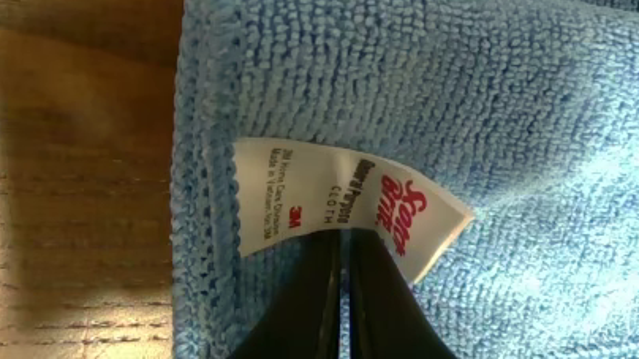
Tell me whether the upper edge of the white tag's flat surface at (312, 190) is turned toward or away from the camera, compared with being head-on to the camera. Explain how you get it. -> Normal (right, down, forward): x=0.22, y=0.43, z=-0.88
Result: toward
